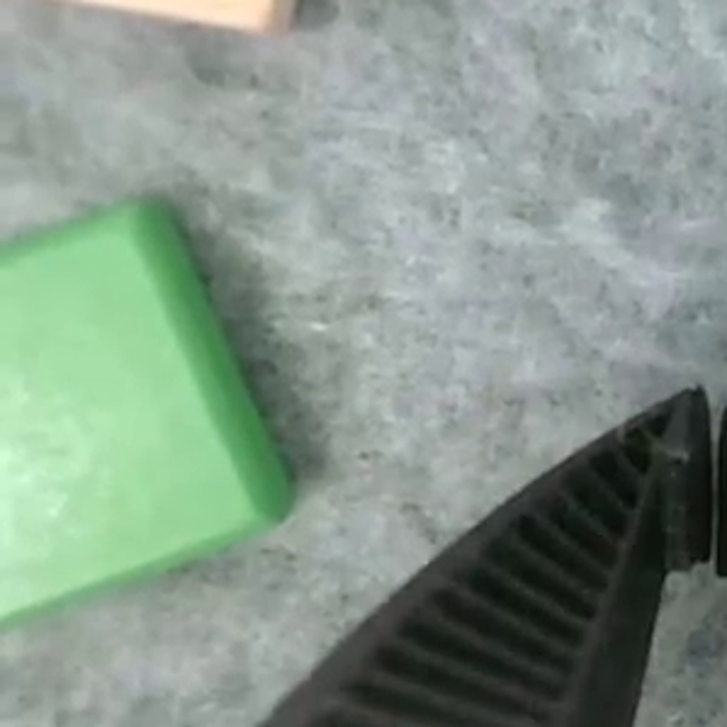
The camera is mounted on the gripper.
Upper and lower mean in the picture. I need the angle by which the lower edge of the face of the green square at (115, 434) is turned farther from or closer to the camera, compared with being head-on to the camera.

12 degrees farther

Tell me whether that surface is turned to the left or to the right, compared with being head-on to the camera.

left

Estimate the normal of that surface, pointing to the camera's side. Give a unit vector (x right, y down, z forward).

[-0.21, 0.15, -0.97]

